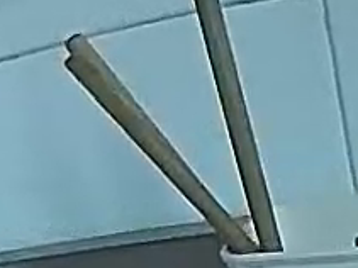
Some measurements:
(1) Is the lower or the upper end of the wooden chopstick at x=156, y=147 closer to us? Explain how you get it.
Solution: Ends: lower x=247, y=254; upper x=66, y=41
Axis, upper to lower (right, down, forward): x=0.62, y=0.75, z=0.23
Result: Upper.
